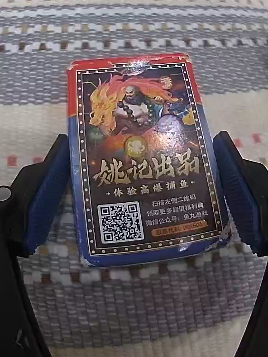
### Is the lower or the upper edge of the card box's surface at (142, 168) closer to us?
lower

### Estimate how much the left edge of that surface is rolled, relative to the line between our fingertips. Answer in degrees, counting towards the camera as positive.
3

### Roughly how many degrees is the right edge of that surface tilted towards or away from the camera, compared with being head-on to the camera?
4 degrees away

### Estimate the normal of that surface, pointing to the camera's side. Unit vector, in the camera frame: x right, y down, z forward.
x=0.03, y=-0.20, z=-0.98

